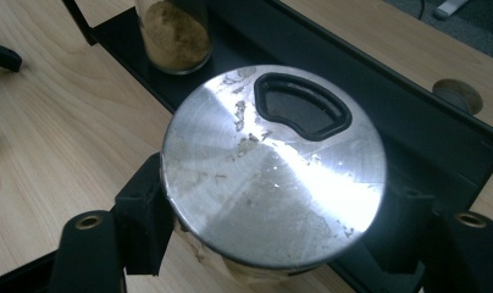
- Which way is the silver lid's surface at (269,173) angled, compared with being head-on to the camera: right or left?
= right
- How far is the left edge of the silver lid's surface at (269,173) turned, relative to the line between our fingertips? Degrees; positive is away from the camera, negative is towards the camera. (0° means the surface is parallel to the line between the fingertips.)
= -1
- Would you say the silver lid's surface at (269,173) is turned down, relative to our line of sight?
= no
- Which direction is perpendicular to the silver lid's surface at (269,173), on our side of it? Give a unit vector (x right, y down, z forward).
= [0.08, -0.44, -0.89]
